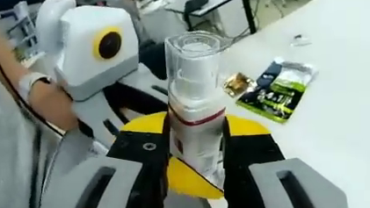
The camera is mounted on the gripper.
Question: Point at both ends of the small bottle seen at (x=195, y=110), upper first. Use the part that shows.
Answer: (x=189, y=32) and (x=201, y=186)

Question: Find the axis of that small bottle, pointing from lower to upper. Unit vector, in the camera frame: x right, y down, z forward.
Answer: x=-0.08, y=-0.81, z=-0.59

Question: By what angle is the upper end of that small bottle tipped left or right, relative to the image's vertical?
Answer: 4° left

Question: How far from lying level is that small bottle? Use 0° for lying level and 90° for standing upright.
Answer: 73°

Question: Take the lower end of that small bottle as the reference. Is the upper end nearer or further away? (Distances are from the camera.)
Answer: nearer

